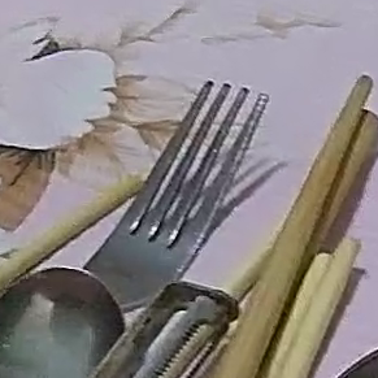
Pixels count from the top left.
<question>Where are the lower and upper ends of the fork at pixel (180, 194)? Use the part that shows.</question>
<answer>(117, 306) and (247, 84)</answer>
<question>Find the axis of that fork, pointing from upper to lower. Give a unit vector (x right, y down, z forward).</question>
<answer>[-0.37, 0.64, -0.68]</answer>
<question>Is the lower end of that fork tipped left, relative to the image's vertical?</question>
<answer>Yes</answer>
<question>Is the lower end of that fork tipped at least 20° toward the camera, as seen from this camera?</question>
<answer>Yes</answer>
